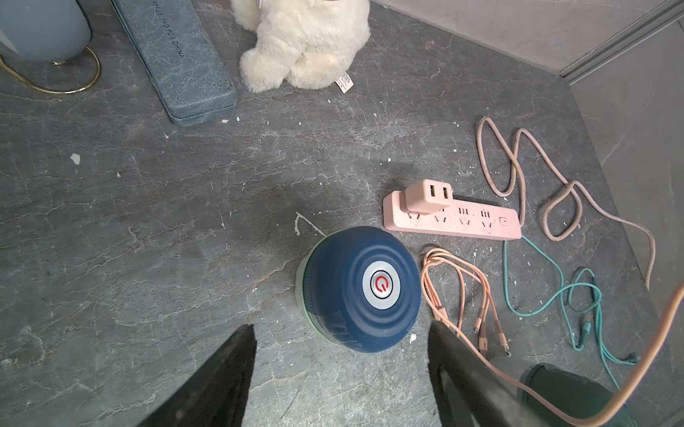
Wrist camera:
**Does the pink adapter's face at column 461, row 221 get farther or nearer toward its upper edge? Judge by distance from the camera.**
farther

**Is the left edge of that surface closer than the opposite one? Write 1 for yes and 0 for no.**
1

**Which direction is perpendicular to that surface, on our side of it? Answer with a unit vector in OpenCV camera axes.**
x=0.37, y=-0.21, z=-0.90

